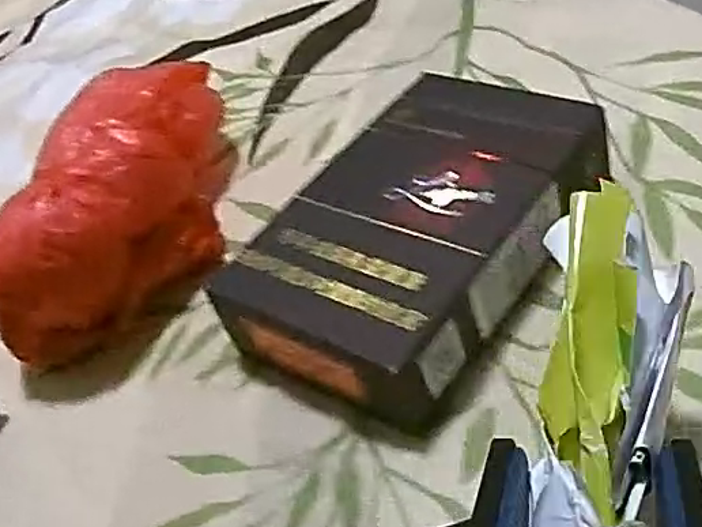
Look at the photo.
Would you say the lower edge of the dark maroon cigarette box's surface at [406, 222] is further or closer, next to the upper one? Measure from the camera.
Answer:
Closer
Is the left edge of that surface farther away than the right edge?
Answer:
Yes
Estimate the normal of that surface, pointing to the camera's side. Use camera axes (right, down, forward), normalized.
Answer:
x=-0.28, y=-0.70, z=-0.66
